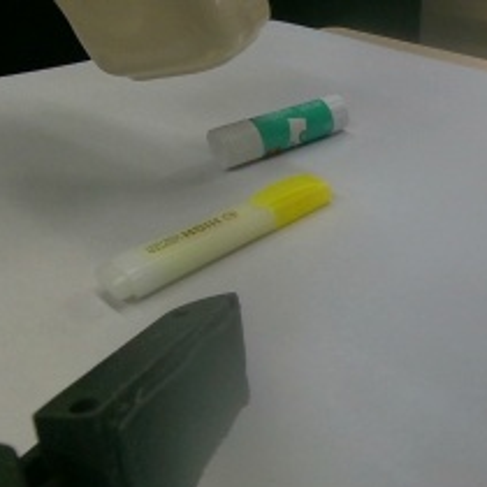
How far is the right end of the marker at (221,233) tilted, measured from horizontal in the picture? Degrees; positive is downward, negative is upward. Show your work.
Ends: right (326,181); left (100,293)
Result: -26
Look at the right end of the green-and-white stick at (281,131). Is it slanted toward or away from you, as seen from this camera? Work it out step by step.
Ends: right (346,109); left (213,153)
Axis, left to right (right, down, forward): [0.85, -0.42, 0.30]
Result: Away from me
